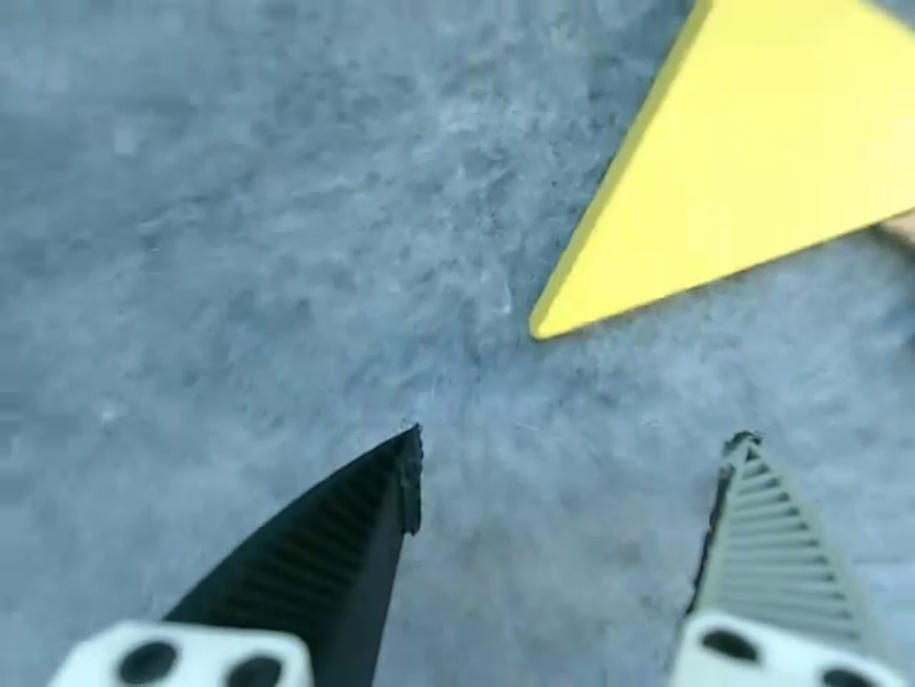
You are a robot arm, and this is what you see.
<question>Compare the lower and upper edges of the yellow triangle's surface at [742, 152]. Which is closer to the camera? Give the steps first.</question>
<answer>Normal (right, down, forward): x=0.05, y=0.44, z=-0.90
Result: upper</answer>
